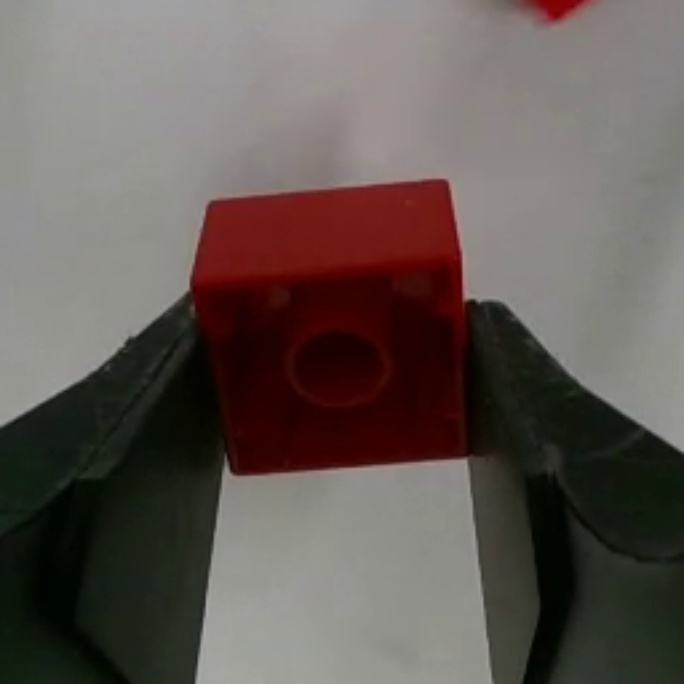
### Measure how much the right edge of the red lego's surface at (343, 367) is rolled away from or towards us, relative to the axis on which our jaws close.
1 degree away

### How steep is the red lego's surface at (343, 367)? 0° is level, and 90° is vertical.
3 degrees

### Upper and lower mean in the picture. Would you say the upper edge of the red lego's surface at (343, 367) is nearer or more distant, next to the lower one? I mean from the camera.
nearer

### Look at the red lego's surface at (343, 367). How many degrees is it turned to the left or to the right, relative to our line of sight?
1 degree left

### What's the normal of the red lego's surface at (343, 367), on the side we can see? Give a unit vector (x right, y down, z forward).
(-0.02, 0.57, -0.82)

